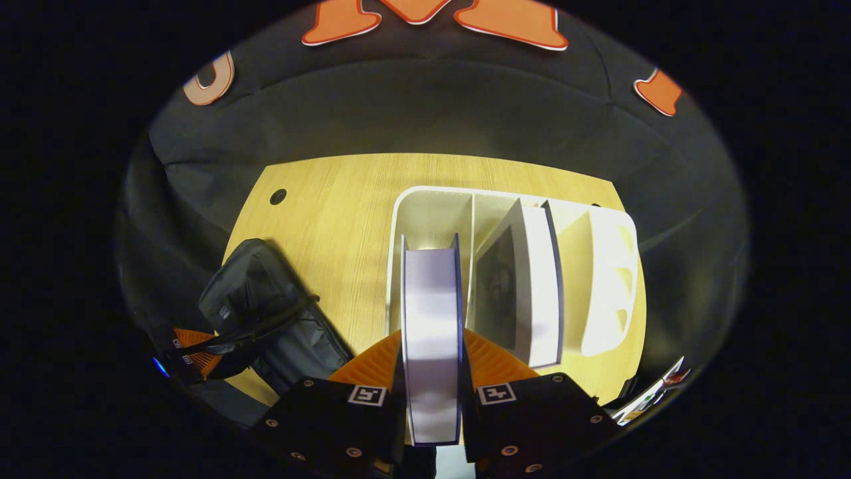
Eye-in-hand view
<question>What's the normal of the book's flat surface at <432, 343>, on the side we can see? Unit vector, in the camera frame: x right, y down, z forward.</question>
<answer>(-0.07, -0.44, -0.90)</answer>
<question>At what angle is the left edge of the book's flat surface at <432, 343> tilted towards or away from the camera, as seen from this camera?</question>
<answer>2° away.</answer>
